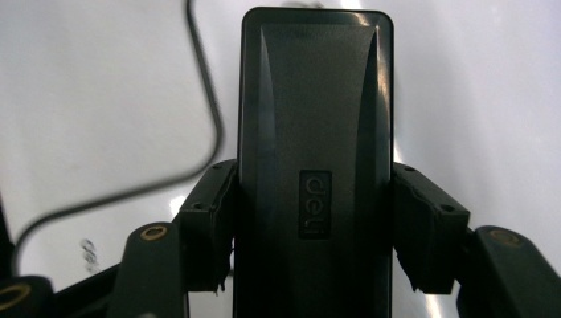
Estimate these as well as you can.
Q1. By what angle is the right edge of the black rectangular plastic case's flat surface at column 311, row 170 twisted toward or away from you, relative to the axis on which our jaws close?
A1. 2° toward me

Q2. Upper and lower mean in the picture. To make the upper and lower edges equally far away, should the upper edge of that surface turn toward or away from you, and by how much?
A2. turn it 1° toward me

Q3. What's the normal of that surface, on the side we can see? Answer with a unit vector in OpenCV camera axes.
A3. x=-0.03, y=-0.06, z=-1.00

